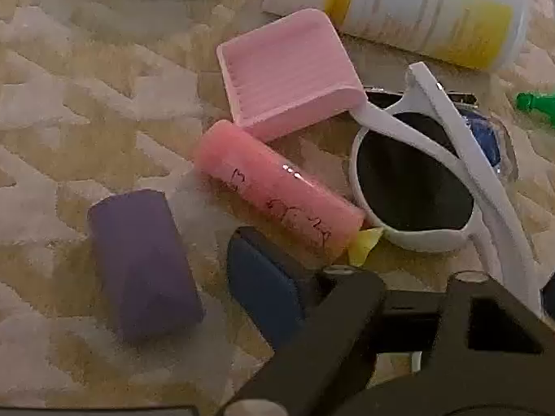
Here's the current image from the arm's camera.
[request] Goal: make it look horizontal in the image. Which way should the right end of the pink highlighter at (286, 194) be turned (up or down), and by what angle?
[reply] Turn it up by 34°.
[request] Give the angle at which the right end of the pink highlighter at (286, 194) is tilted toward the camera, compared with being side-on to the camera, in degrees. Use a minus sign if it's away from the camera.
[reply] 8
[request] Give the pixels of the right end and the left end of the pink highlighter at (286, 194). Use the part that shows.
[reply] (370, 251) and (202, 137)
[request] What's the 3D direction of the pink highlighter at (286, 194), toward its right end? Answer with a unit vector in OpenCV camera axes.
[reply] [0.82, 0.56, -0.13]
